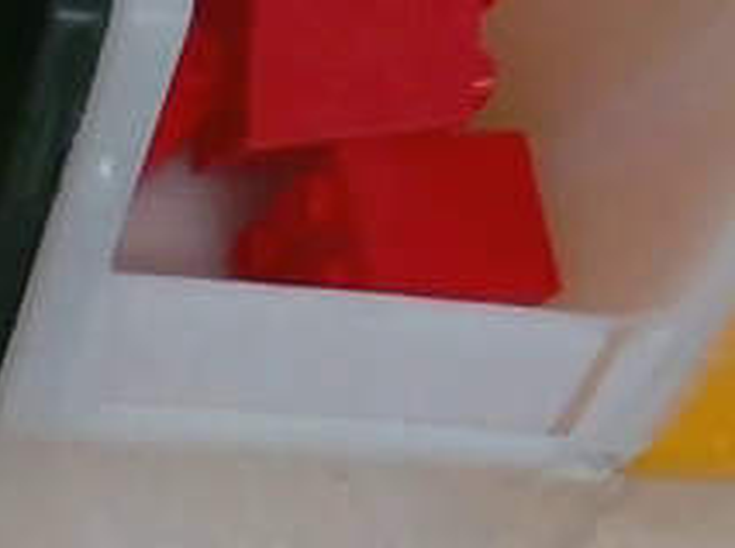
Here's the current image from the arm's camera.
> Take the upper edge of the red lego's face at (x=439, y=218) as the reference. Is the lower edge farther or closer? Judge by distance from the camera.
Closer
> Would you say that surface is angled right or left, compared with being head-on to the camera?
Right
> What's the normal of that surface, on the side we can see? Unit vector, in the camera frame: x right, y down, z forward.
(0.56, -0.45, -0.69)
